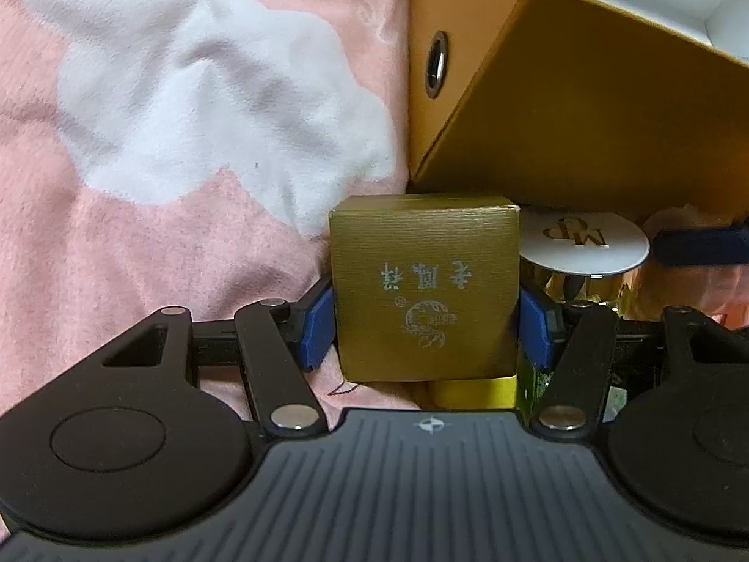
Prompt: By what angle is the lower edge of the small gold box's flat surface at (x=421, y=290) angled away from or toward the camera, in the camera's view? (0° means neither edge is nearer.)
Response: away by 16 deg

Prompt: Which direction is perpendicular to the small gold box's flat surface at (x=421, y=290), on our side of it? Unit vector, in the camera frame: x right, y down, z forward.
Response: [-0.12, 0.25, -0.96]

